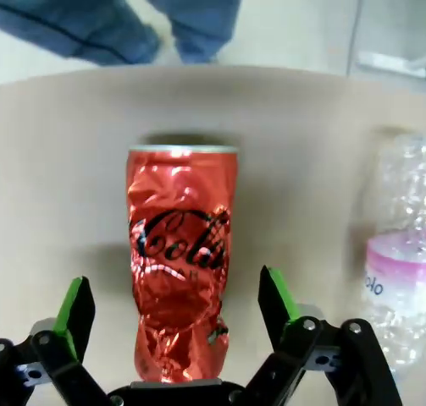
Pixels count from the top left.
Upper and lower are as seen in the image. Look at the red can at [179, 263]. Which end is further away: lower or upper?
Lower
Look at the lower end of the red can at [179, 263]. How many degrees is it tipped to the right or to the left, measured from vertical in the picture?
1 degree left
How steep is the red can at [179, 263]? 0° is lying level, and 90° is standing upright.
1 degree
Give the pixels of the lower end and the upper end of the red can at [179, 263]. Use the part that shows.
[178, 382] and [180, 144]
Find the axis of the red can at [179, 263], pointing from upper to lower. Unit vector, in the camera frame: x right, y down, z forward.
(-0.02, 0.98, 0.19)
